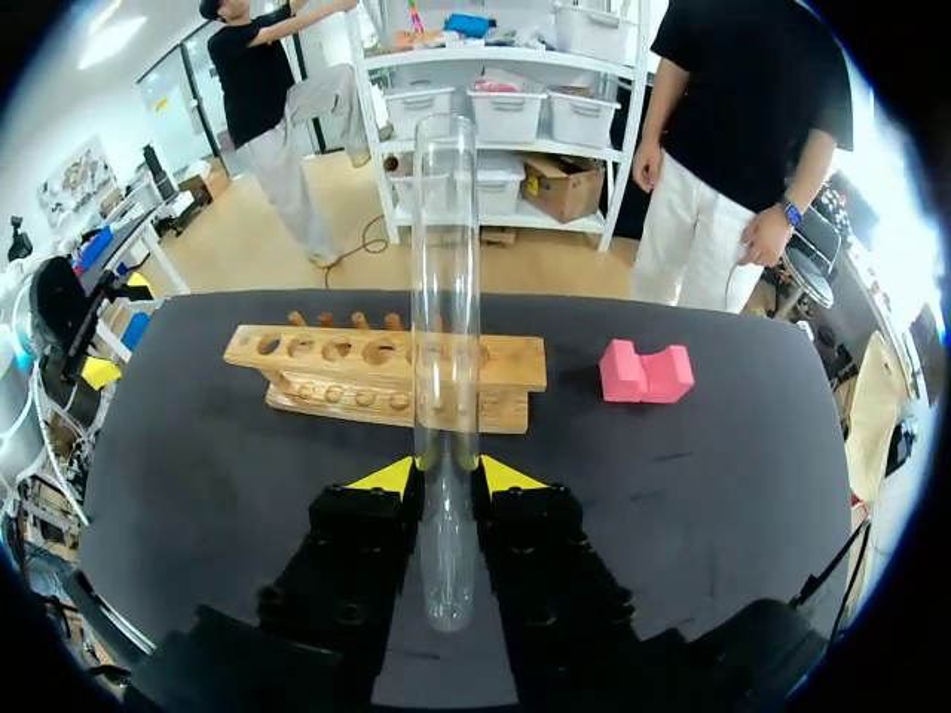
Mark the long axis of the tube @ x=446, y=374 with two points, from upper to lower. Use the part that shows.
x=449, y=115 and x=448, y=632
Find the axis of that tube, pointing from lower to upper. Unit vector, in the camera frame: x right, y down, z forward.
[0.00, -1.00, 0.04]
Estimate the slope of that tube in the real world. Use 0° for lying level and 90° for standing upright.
31 deg
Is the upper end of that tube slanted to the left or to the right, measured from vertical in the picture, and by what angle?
0 deg
